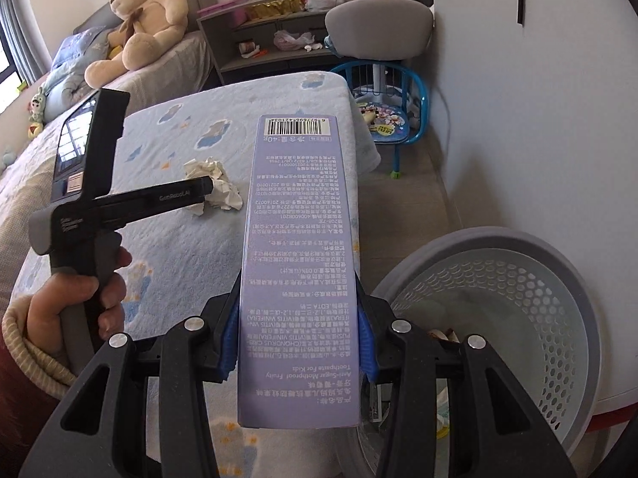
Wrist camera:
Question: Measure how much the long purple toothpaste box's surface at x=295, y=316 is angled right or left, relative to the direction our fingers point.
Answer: 0°

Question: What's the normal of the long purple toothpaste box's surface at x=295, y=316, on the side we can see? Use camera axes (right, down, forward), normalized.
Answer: (0.07, -0.40, -0.92)

